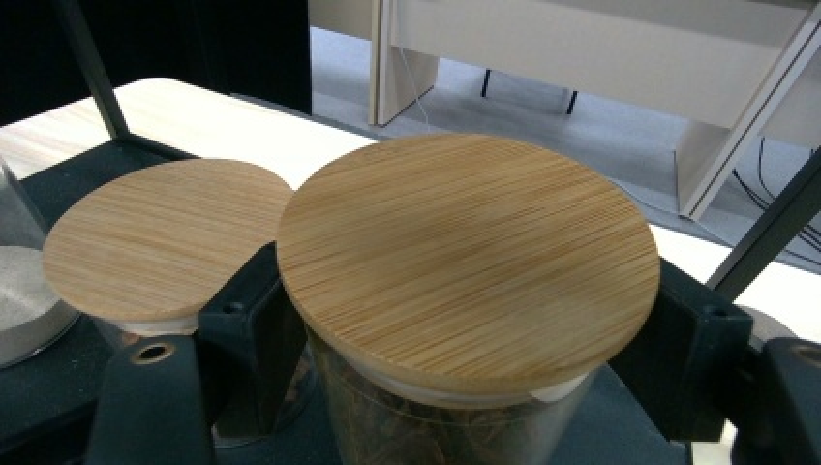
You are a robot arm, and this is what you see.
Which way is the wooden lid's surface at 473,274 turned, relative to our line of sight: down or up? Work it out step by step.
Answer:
Normal (right, down, forward): [0.01, -0.75, -0.67]
Result: up
